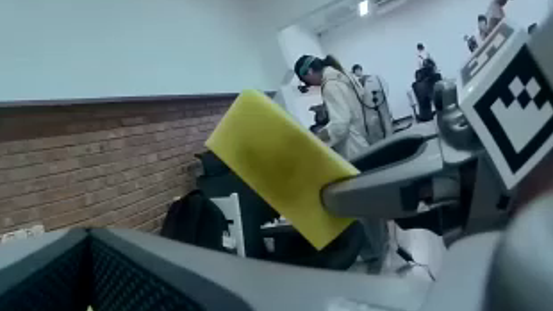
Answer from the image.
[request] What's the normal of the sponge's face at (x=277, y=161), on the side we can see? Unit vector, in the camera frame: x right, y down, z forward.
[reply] [-0.13, 0.23, -0.97]
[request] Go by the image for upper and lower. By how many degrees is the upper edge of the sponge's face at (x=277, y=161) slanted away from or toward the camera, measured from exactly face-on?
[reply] toward by 14 degrees
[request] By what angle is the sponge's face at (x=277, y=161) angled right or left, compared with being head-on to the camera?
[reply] left by 8 degrees
